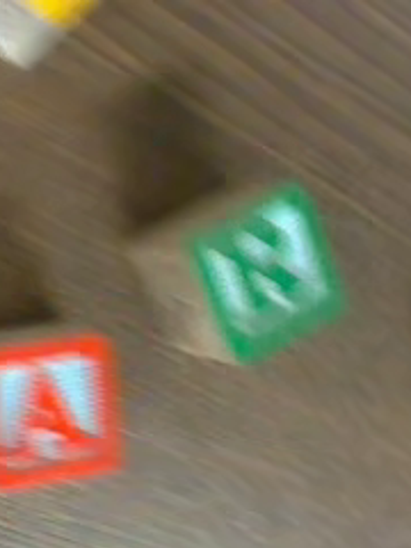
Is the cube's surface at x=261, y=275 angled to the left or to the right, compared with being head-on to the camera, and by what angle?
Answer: 31° right
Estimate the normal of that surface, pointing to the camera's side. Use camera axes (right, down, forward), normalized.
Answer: (0.46, 0.00, -0.89)
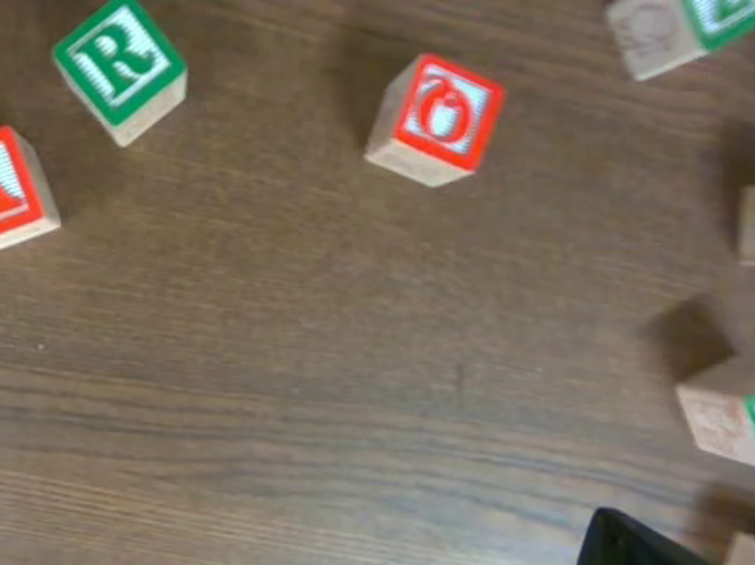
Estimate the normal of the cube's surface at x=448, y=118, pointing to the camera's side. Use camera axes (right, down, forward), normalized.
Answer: (0.30, 0.01, -0.95)
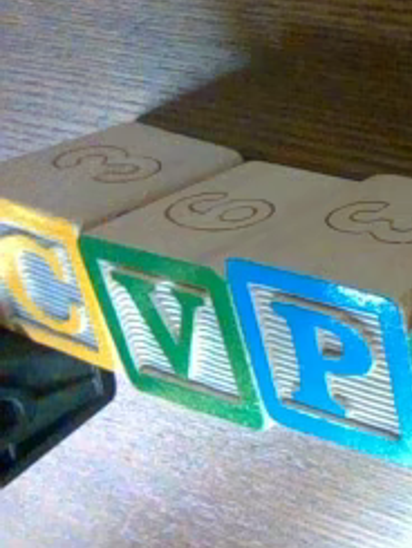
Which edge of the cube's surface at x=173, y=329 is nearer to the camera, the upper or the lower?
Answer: upper
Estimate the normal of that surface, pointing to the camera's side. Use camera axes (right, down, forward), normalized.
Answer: (-0.74, 0.46, -0.49)
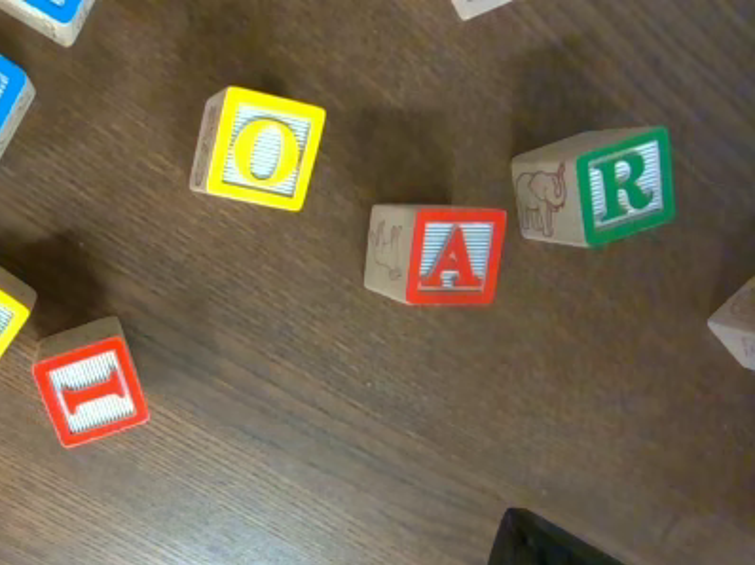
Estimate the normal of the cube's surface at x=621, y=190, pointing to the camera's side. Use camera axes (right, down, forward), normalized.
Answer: (0.42, 0.15, -0.90)
